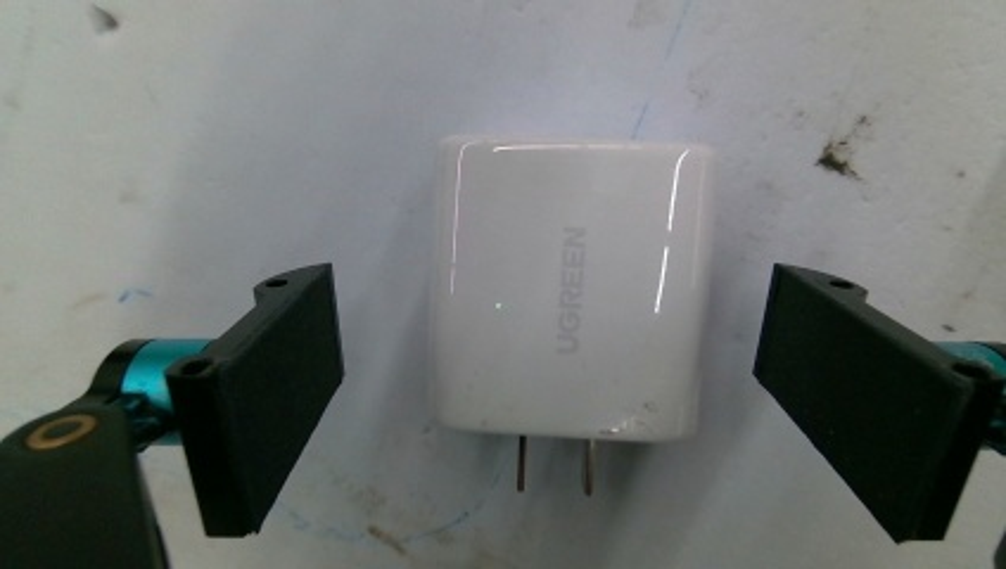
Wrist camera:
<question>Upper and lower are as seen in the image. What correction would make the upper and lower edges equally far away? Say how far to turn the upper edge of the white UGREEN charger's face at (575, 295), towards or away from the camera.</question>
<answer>Turn it away from the camera by 4°.</answer>
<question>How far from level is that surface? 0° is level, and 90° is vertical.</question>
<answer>3°.</answer>
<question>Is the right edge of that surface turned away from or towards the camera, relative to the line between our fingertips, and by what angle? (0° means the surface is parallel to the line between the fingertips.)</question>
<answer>Towards by 4°.</answer>
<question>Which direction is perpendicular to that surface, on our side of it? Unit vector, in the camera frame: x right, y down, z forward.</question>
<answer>(-0.07, 0.05, -1.00)</answer>
